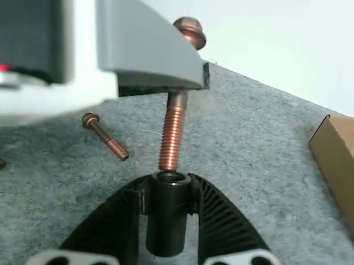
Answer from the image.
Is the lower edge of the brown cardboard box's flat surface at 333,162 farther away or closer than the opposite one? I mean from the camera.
Closer.
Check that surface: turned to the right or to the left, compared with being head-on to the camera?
To the left.
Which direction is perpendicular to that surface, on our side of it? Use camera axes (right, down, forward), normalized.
x=-0.99, y=-0.15, z=-0.03
